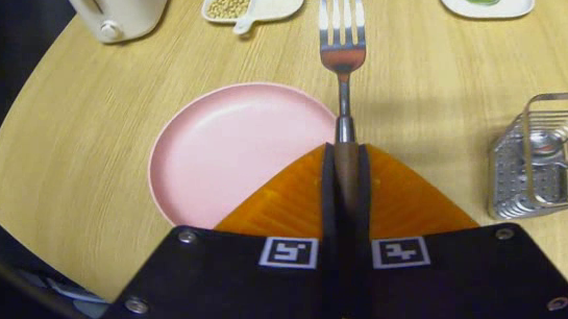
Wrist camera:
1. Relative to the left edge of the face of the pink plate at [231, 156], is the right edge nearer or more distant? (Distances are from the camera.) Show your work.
Normal (right, down, forward): [-0.22, -0.30, -0.93]
Result: Nearer.
